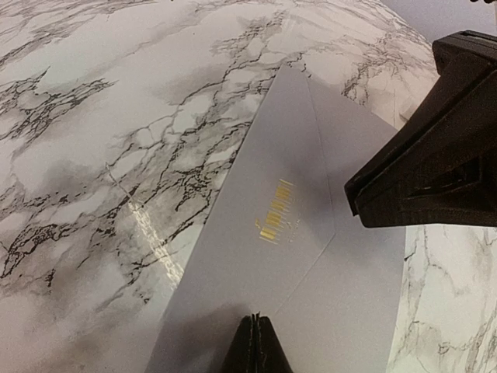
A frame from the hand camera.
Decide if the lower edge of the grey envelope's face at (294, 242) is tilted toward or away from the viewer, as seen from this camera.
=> toward
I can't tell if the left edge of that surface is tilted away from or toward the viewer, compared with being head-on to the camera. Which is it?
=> toward
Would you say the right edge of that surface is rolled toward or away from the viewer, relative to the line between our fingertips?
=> away
